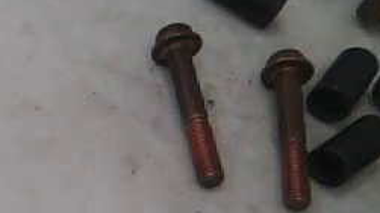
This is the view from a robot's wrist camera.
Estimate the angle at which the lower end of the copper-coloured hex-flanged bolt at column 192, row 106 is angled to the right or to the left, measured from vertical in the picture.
Right by 15°

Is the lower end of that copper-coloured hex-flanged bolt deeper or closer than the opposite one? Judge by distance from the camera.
Closer

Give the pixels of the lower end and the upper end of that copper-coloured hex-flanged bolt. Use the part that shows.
column 213, row 187 and column 170, row 24

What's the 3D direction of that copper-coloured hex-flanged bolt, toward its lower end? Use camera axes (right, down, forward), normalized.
[0.23, 0.80, -0.55]

